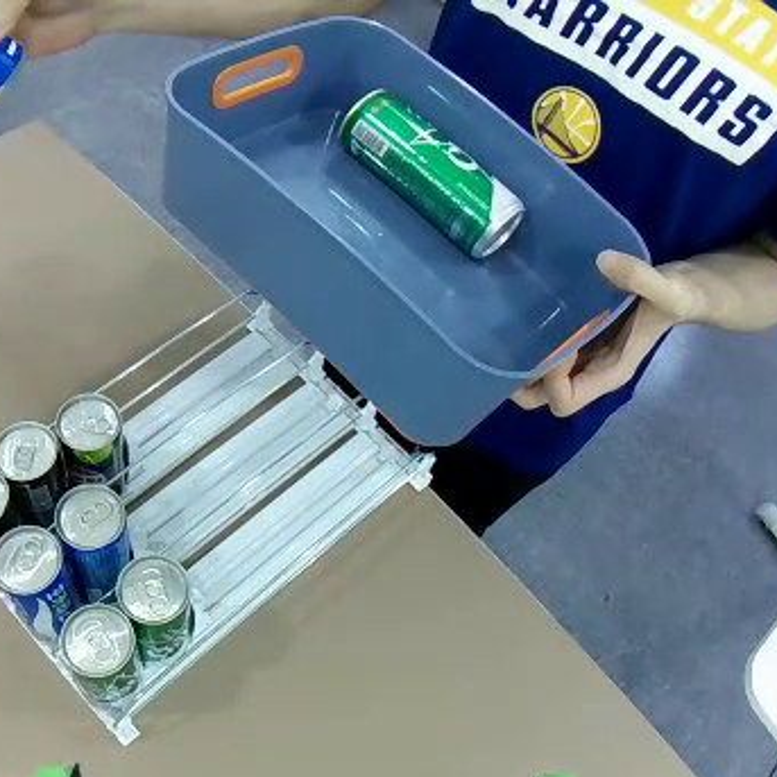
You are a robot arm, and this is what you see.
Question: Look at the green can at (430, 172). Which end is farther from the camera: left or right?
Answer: left

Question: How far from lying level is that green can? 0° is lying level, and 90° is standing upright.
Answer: 4°

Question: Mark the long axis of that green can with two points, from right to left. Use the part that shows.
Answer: (507, 240) and (351, 107)

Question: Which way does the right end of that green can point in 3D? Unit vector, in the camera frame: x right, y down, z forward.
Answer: x=0.69, y=0.70, z=-0.18

